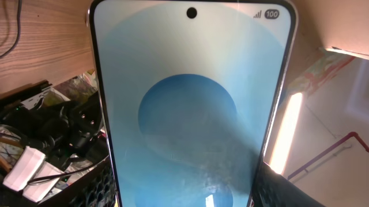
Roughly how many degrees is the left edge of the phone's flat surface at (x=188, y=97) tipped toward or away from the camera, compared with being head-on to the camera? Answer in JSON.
{"direction": "away", "degrees": 1}

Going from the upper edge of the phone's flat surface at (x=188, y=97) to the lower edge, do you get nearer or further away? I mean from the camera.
Further away

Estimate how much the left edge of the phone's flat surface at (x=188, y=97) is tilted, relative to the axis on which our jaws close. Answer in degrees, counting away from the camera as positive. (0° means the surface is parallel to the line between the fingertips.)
1

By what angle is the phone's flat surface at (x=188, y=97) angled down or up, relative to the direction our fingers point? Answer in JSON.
{"direction": "up", "degrees": 5}

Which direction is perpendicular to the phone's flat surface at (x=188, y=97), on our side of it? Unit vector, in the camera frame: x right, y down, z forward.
(-0.03, 0.36, -0.93)

